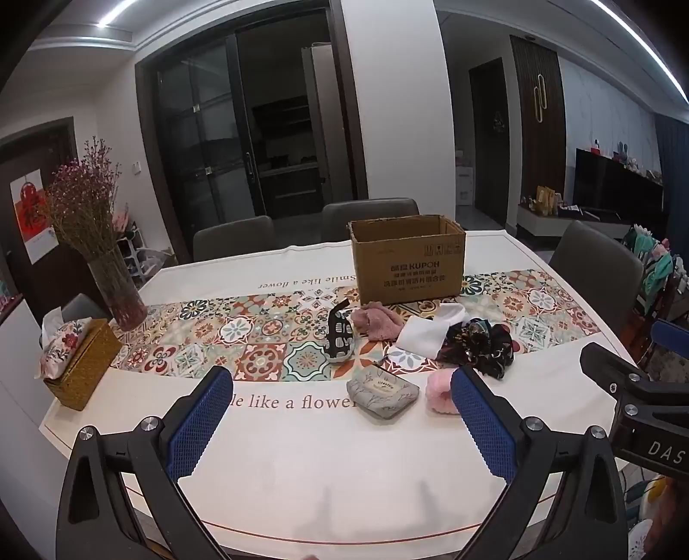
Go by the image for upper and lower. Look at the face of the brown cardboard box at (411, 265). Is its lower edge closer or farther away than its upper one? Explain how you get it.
Normal (right, down, forward): [0.03, 0.50, -0.87]
Result: farther away

